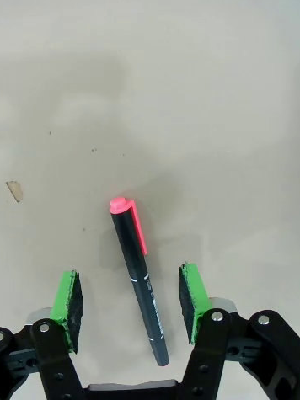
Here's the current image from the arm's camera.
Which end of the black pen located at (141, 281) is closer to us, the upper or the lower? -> Upper.
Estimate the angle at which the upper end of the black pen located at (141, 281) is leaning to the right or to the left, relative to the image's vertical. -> Left by 15 degrees.
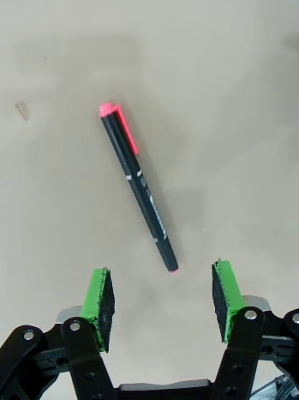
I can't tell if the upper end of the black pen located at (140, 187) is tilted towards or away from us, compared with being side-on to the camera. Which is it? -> Towards.
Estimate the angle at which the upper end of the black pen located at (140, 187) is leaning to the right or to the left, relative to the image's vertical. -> Left by 22 degrees.
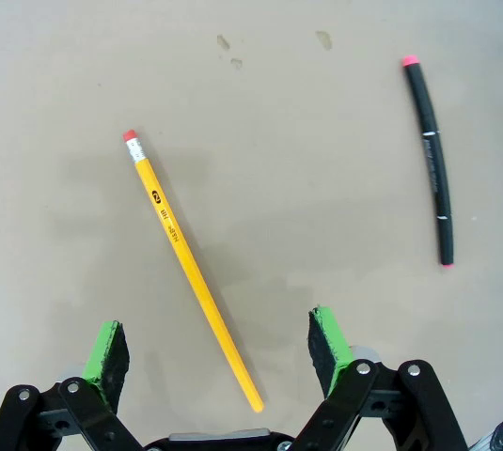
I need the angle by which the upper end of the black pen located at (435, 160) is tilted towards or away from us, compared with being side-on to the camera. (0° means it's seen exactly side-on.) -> Towards by 7 degrees.
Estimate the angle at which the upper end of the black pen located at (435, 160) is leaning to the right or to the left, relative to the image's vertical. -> Left by 10 degrees.
